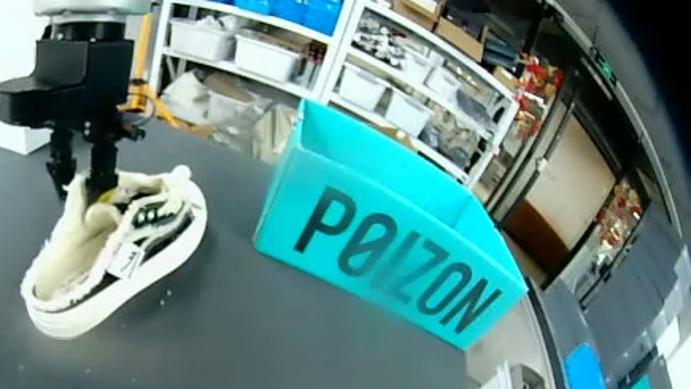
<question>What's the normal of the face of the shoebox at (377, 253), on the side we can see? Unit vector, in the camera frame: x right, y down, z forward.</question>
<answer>(0.03, 0.43, -0.90)</answer>
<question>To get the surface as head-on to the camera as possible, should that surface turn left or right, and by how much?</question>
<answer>turn it 5 deg left</answer>
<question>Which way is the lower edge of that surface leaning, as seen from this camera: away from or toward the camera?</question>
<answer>away</answer>
